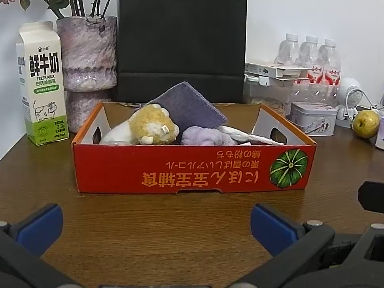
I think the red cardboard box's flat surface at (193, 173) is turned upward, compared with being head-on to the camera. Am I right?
no
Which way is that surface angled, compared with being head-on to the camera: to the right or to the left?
right
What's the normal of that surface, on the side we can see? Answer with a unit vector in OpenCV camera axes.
x=0.13, y=0.42, z=-0.90
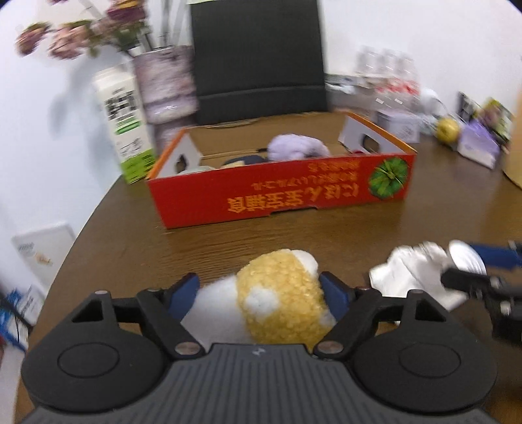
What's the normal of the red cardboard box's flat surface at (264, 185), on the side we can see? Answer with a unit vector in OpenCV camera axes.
x=0.09, y=0.59, z=-0.80
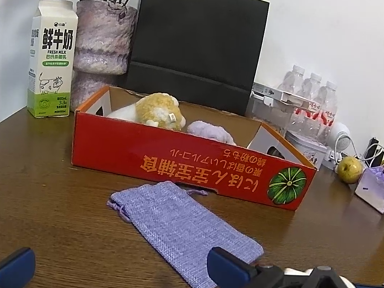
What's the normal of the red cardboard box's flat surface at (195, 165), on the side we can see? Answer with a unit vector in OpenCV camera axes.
x=0.11, y=0.38, z=-0.92
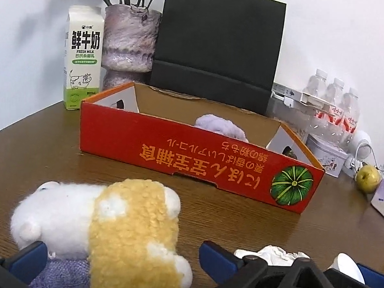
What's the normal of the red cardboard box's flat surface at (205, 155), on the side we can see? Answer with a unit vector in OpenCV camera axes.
x=-0.09, y=0.38, z=-0.92
